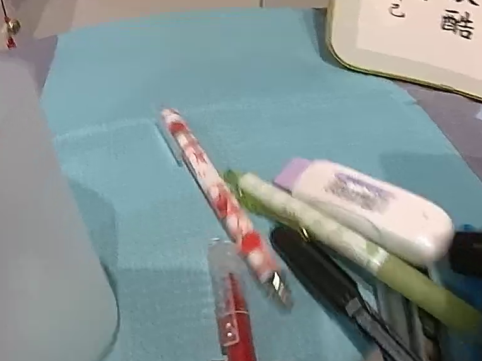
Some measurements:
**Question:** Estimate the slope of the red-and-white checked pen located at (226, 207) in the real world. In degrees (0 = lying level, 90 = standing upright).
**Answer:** 0°.

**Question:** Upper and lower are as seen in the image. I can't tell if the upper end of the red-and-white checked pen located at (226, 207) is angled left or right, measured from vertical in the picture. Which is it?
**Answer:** Left.

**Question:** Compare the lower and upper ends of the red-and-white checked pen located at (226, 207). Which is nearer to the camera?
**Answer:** Lower.

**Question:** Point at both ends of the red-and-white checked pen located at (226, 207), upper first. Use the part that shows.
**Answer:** (163, 109) and (289, 305)

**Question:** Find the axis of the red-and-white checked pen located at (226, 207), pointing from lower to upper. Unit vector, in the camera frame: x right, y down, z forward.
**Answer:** (-0.45, -0.63, 0.63)

